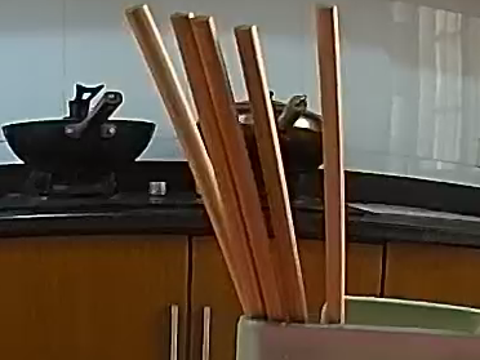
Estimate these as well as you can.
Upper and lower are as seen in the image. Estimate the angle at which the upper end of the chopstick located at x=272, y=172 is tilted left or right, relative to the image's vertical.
9 degrees left

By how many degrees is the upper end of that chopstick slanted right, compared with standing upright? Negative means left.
-11

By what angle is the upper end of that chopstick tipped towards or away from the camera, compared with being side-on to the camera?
24 degrees towards the camera

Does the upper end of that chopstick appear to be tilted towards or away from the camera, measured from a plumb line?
towards the camera

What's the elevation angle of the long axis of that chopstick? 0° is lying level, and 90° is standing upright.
63 degrees

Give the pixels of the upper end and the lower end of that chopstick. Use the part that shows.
x=245, y=25 and x=294, y=322

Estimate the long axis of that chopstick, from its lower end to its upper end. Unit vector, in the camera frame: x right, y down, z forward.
x=-0.15, y=-0.90, z=-0.40

